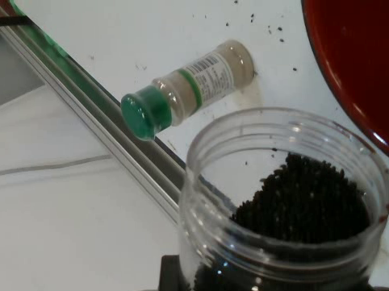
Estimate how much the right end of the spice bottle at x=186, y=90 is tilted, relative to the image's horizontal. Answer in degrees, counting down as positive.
-30

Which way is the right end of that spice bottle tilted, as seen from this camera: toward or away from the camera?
Away.

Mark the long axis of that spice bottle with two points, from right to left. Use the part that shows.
x=249, y=54 and x=127, y=124

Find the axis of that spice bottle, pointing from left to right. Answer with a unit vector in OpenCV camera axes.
x=0.74, y=-0.47, z=0.47

